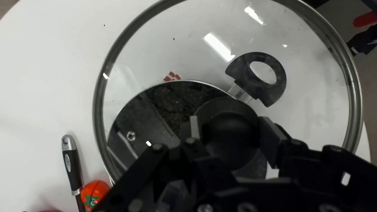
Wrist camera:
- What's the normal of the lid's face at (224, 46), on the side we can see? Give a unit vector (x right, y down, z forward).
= (-0.12, 0.14, -0.98)
